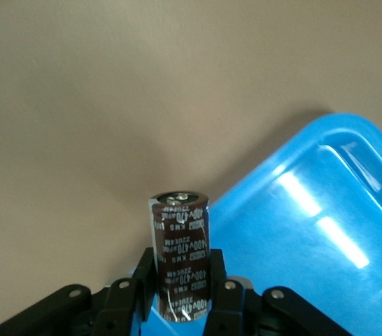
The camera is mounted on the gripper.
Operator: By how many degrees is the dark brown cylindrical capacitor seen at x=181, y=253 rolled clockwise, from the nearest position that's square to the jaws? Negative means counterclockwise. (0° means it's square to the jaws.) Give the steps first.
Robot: Ends: lower x=185, y=322; upper x=178, y=191
Axis, upper to lower (right, down, forward): (0.05, 1.00, 0.08)
Fingers: (0.04, -0.08, 1.00)
Result: -2
